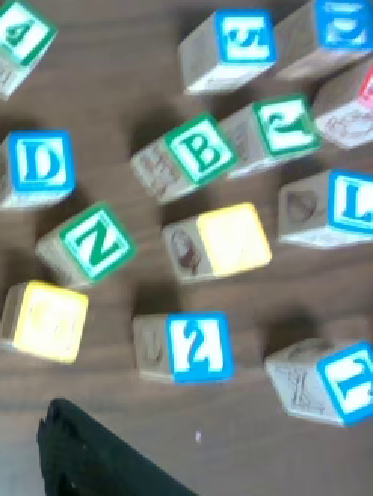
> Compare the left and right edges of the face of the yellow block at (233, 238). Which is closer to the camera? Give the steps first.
Normal (right, down, forward): (0.55, -0.15, -0.82)
Result: the left edge
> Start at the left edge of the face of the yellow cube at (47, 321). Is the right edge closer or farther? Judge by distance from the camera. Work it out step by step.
Normal (right, down, forward): (0.55, -0.10, -0.83)
Result: farther
